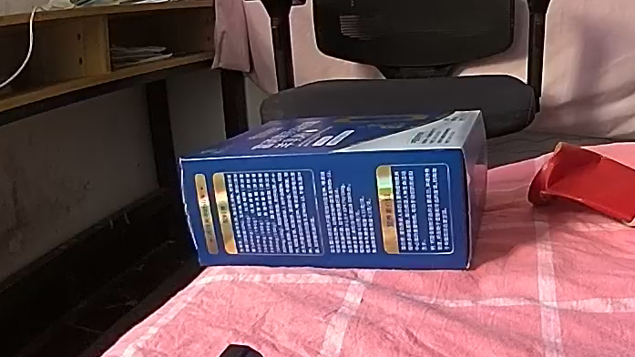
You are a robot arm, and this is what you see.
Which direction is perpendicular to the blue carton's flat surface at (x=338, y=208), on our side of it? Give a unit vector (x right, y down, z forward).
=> (-0.33, 0.28, -0.90)
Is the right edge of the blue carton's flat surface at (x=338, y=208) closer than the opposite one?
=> Yes
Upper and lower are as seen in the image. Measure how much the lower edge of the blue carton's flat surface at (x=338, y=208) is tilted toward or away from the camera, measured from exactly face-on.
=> 20° away
